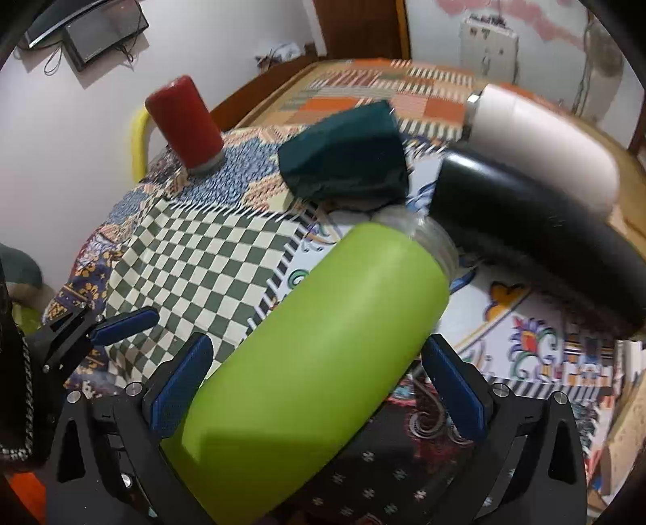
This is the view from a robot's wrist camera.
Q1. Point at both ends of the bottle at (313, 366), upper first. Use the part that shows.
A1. (431, 219) and (180, 491)

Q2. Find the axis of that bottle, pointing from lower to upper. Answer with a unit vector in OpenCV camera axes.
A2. x=0.65, y=-0.69, z=0.31

